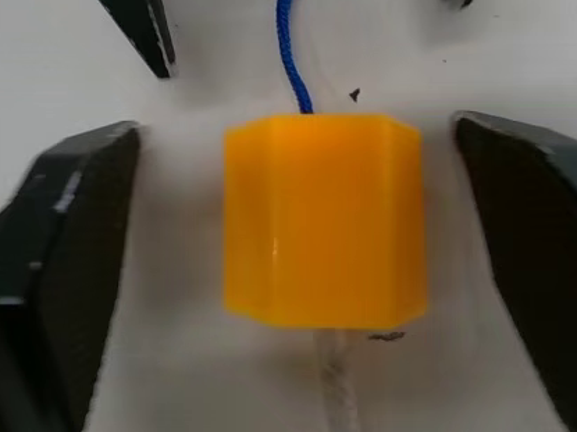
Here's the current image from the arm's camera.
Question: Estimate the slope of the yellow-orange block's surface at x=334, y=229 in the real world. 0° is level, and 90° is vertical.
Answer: 2°

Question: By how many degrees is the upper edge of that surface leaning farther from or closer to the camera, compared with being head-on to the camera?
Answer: 2° closer

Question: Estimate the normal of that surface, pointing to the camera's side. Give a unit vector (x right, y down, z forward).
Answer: x=0.01, y=0.01, z=-1.00

